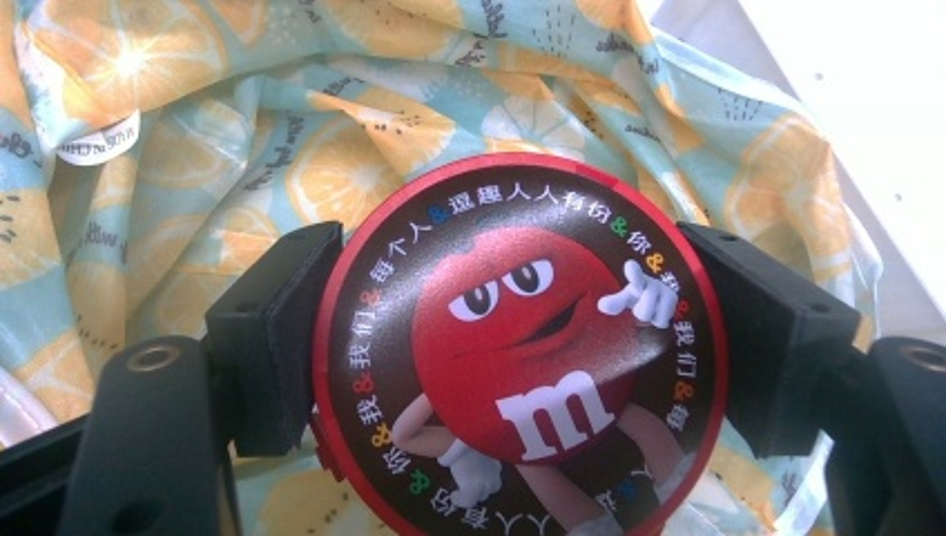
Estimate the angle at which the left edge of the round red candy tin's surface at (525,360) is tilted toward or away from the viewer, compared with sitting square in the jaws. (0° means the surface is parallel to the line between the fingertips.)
2° toward the viewer

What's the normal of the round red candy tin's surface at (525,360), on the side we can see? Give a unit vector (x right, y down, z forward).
[0.04, -0.10, -0.99]

